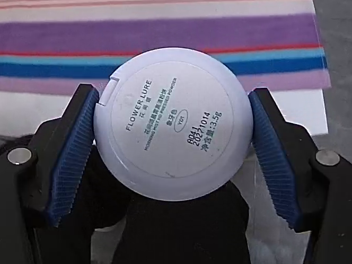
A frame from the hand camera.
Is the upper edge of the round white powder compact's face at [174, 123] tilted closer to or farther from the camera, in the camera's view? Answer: Farther
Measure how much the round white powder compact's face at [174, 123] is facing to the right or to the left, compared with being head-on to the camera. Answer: 2° right
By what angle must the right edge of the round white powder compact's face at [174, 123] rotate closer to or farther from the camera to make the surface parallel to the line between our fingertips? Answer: Turn it 1° closer to the camera
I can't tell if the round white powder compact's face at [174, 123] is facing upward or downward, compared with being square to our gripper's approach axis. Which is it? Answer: Up
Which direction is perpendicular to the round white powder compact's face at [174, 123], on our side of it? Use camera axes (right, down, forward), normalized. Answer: (0.03, -0.14, -0.99)
